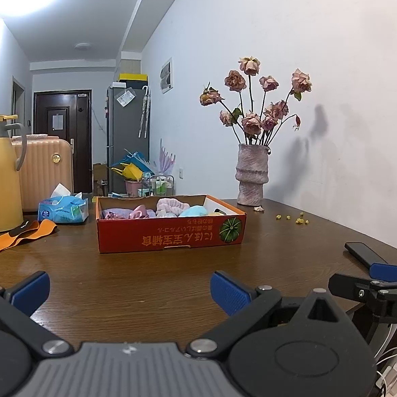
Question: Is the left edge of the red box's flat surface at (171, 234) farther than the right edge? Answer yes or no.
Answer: no

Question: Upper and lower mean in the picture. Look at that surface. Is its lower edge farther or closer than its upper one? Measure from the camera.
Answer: farther

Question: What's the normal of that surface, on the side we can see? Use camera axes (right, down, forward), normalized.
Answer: [0.38, 0.26, -0.89]

